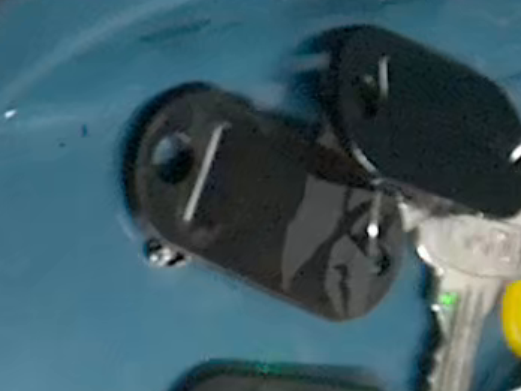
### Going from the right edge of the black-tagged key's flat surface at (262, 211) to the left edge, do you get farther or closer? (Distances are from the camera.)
closer

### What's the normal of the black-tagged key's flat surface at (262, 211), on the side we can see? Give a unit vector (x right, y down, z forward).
x=0.62, y=0.11, z=-0.78

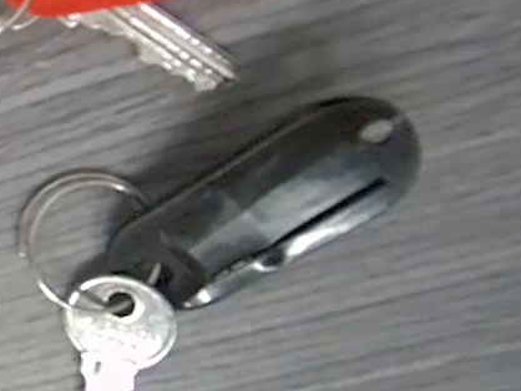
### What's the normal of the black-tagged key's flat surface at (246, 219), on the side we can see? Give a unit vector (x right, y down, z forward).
x=0.12, y=0.58, z=-0.81

